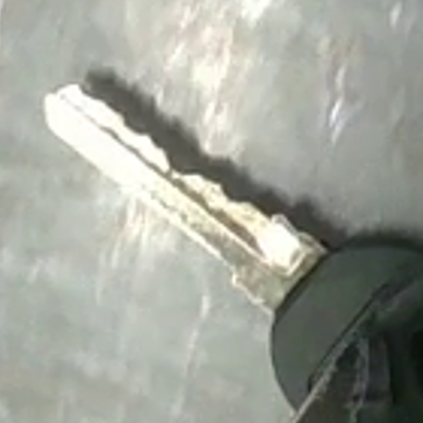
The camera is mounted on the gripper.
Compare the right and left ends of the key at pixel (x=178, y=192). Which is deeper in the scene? the left end
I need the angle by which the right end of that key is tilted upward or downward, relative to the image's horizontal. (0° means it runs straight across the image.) downward by 35°
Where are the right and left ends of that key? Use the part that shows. (x=304, y=281) and (x=46, y=99)
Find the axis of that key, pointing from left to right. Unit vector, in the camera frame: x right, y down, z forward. (0.80, 0.58, -0.15)
